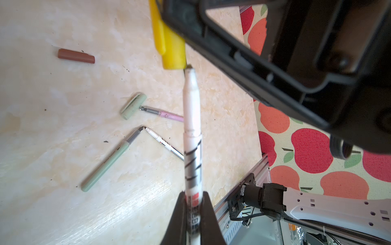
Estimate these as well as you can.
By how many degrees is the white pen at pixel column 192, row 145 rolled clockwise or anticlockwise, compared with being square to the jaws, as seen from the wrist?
Anticlockwise by 1 degree
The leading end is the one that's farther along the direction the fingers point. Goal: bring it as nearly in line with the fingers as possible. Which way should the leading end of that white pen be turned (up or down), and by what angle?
Turn it down by 73 degrees
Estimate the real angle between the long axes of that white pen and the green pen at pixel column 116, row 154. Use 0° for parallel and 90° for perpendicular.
56 degrees
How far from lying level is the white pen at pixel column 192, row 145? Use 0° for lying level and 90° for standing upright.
13 degrees
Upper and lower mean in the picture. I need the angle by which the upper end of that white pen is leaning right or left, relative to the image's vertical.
Left by 1 degree
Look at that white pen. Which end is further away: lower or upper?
The lower end
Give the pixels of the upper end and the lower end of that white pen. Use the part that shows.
column 191, row 64 and column 194, row 244
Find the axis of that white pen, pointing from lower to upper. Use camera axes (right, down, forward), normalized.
[-0.02, -0.98, -0.19]
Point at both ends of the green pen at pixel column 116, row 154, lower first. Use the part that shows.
column 82, row 190 and column 143, row 126
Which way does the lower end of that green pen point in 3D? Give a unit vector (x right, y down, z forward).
[-0.49, 0.68, -0.54]
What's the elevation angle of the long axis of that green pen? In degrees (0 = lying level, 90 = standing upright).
3 degrees
